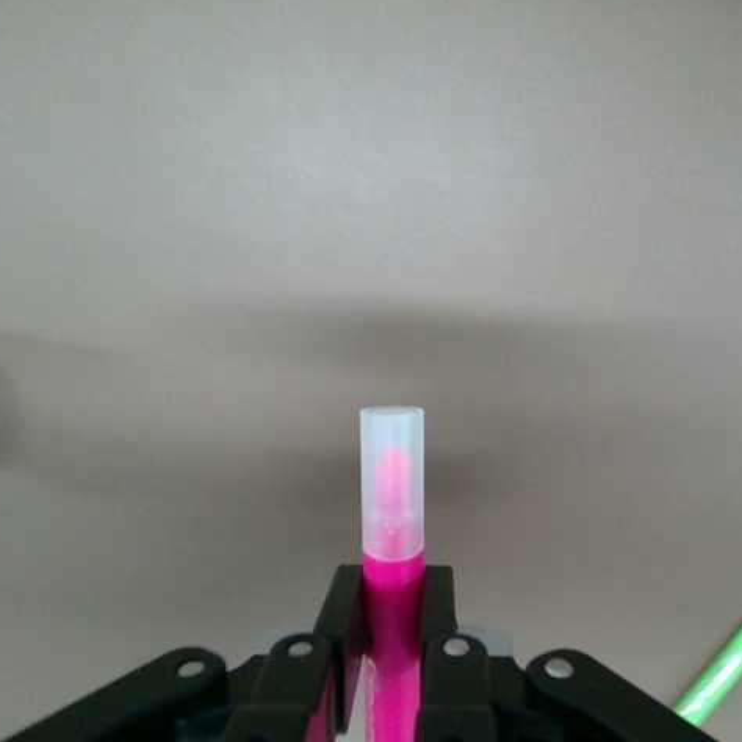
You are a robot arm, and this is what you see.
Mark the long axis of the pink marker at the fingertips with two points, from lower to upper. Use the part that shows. column 393, row 741 and column 395, row 407
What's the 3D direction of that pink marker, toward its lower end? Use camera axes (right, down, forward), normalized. [0.00, 1.00, 0.03]
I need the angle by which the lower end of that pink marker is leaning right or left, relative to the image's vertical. 0 degrees
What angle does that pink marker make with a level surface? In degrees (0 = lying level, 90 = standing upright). 11 degrees
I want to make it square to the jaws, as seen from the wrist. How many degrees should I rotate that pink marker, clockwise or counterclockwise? turn it counterclockwise by 2 degrees
